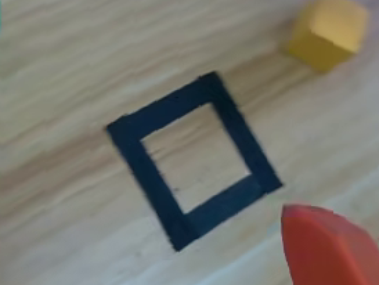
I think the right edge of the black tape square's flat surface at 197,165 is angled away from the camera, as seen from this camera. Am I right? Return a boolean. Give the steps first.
Normal (right, down, forward): [0.36, -0.27, -0.89]
Result: True

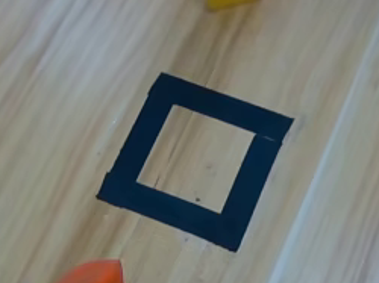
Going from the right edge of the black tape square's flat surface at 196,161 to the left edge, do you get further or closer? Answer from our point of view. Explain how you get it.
Normal (right, down, forward): [-0.17, -0.43, -0.89]
Result: Further.

